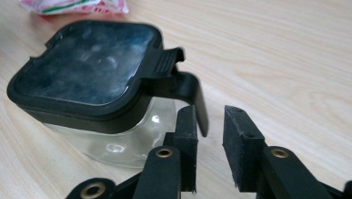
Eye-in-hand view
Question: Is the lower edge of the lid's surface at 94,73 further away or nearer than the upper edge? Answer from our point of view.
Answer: Nearer

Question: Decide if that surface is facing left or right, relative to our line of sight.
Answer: Left

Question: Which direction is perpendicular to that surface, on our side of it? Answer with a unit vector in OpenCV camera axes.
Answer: (-0.14, -0.58, -0.80)

